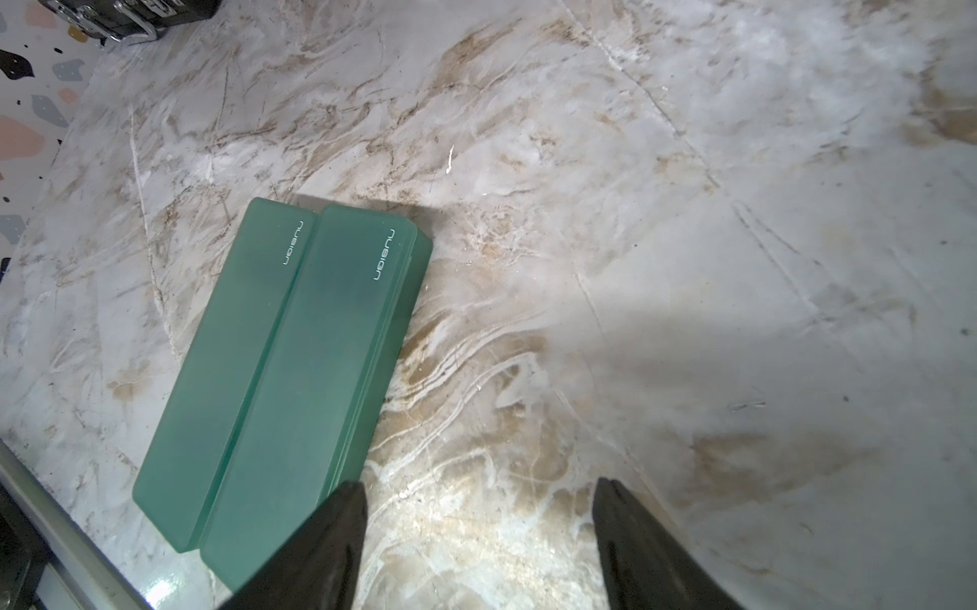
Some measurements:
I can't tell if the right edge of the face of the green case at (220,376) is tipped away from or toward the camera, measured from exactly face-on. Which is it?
toward
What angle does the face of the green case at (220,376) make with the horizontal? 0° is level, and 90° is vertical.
0 degrees
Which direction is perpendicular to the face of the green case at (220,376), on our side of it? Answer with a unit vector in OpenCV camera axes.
x=-0.34, y=-0.23, z=-0.91
